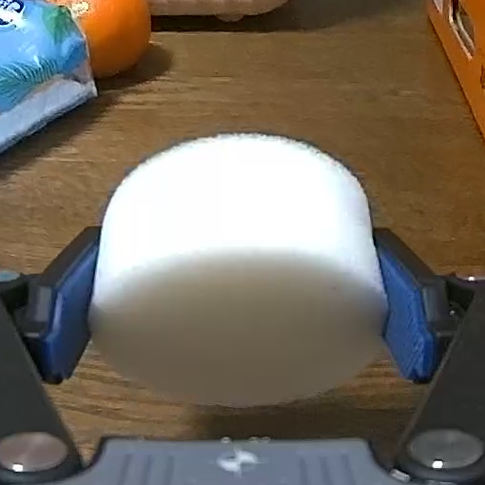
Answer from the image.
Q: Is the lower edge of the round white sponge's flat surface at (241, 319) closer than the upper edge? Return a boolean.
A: false
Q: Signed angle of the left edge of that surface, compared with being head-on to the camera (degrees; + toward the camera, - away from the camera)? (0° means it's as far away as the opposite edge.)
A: 2
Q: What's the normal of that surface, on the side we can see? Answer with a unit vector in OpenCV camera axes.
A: (0.03, 0.69, -0.73)
